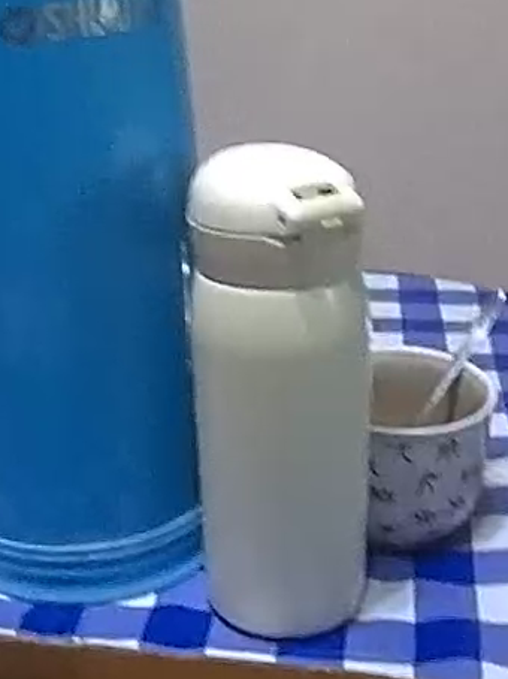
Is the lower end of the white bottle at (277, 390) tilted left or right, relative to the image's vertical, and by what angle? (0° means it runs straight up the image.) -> 4 degrees right
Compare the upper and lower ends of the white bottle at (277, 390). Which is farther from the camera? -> lower
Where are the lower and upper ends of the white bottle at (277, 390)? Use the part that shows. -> (289, 637) and (255, 143)
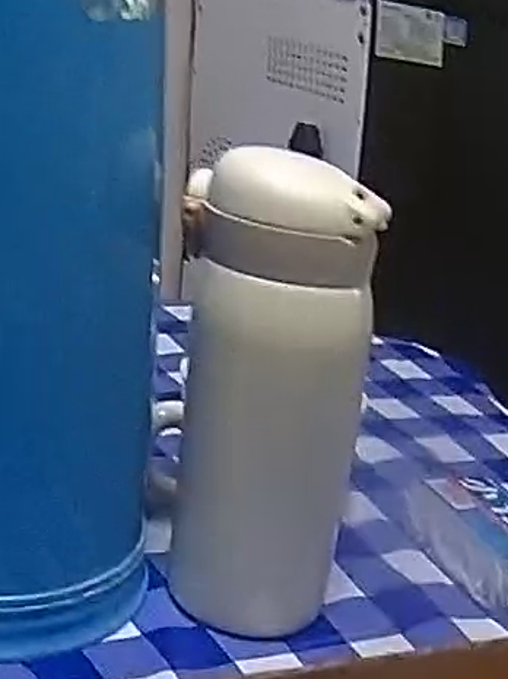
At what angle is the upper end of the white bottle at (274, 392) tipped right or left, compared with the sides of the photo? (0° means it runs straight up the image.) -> 5 degrees right
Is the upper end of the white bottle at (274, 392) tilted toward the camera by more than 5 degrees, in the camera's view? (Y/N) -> Y
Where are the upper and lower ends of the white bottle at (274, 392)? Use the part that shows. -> (288, 147) and (246, 638)
